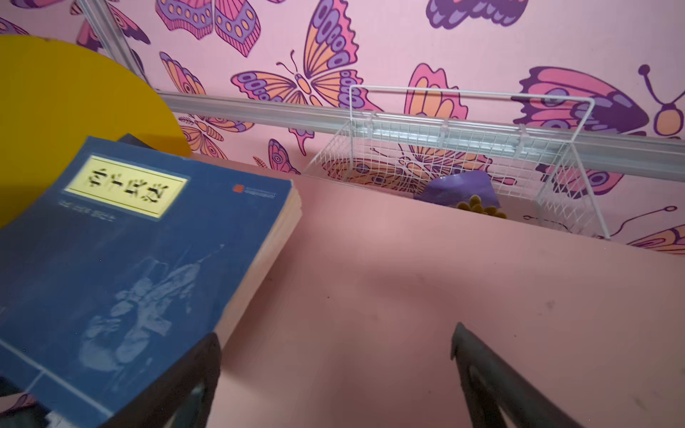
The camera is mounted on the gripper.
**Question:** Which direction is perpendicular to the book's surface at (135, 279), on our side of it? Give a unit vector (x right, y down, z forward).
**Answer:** (-0.06, -0.55, -0.83)

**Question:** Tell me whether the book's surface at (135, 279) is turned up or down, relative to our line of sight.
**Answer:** up

